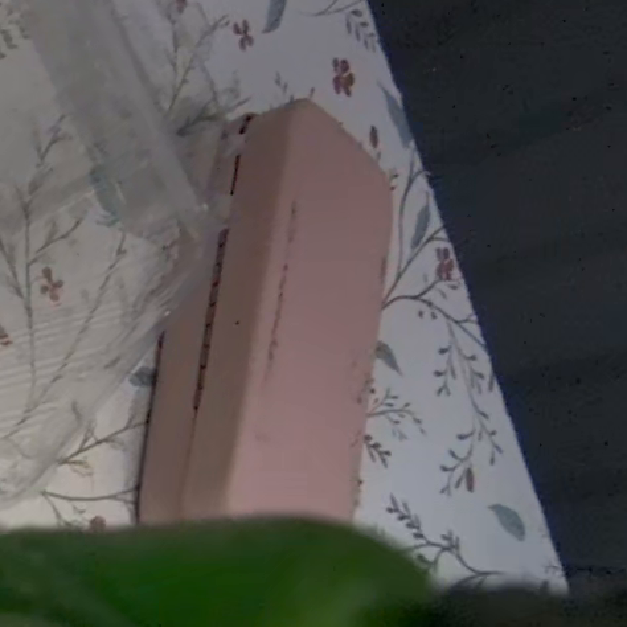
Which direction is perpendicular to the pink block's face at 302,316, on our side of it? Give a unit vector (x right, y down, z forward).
[0.89, -0.25, -0.39]
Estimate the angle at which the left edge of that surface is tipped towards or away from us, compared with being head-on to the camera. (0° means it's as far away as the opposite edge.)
66 degrees towards.
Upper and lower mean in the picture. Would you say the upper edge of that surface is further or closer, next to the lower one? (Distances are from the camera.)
Further.
